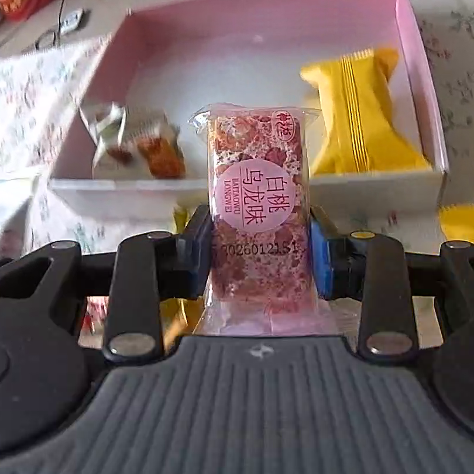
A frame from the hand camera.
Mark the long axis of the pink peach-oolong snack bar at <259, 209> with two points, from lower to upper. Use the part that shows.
<267, 314> and <251, 104>
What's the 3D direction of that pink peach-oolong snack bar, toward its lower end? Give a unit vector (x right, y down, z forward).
(0.07, 1.00, -0.06)
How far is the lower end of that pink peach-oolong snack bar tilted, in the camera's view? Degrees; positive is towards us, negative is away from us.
7
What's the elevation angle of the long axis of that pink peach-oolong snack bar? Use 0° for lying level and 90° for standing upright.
23°
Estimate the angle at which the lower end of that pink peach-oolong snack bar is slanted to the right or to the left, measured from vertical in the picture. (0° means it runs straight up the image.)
Right by 4°
